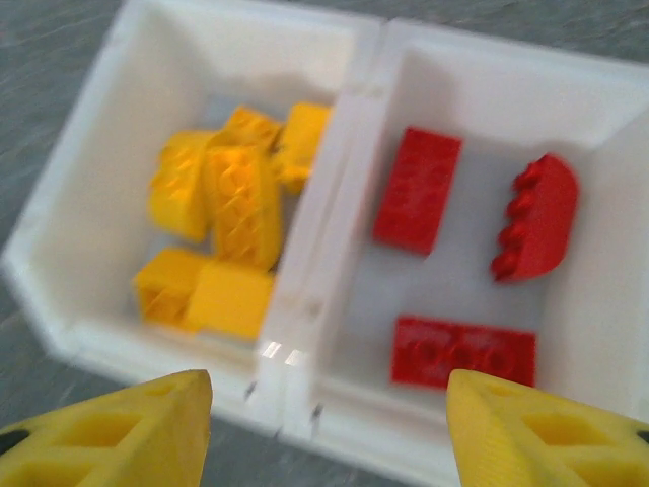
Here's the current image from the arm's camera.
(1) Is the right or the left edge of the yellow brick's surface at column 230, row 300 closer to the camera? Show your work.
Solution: Normal (right, down, forward): x=-0.11, y=-0.18, z=-0.98
Result: right
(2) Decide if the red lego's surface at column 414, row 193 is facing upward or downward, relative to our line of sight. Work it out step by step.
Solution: Normal (right, down, forward): x=-0.11, y=-0.18, z=-0.98
Result: up
